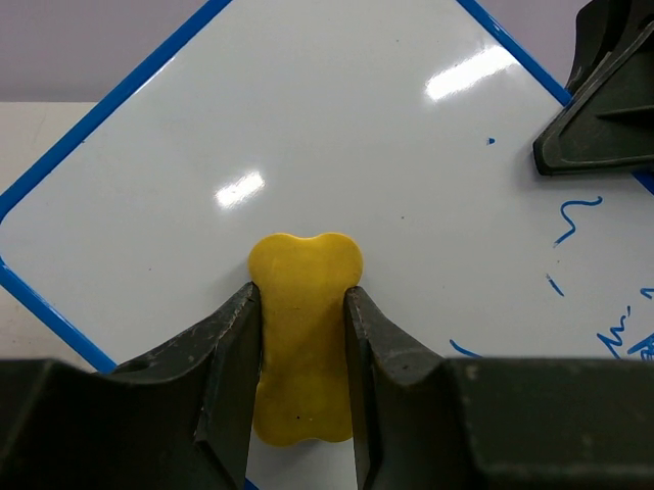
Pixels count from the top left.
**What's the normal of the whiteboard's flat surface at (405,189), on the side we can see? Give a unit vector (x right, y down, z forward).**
(0.09, -0.05, -0.99)

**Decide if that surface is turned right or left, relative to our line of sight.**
Right

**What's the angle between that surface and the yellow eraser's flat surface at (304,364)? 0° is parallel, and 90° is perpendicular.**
5 degrees

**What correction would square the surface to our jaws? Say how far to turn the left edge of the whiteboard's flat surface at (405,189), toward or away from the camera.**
Turn it 4 degrees away from the camera

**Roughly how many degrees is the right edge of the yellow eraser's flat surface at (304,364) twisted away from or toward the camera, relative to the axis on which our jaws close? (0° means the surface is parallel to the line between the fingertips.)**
4 degrees away

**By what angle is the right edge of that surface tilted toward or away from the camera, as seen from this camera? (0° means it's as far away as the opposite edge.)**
2 degrees away

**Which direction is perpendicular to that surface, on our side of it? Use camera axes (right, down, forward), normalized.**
(0.09, 0.04, -1.00)

